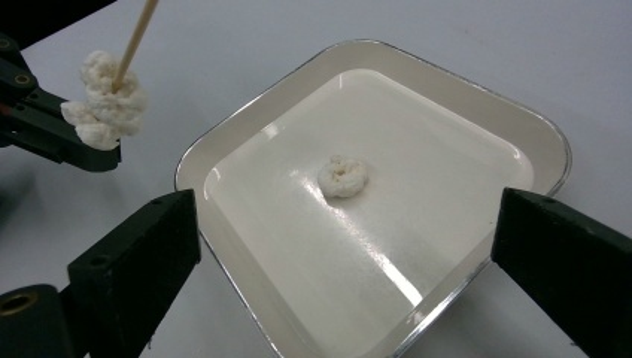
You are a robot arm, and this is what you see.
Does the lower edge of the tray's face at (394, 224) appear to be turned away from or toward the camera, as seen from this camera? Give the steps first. Normal (right, down, forward): [-0.24, -0.56, -0.79]
Result: toward
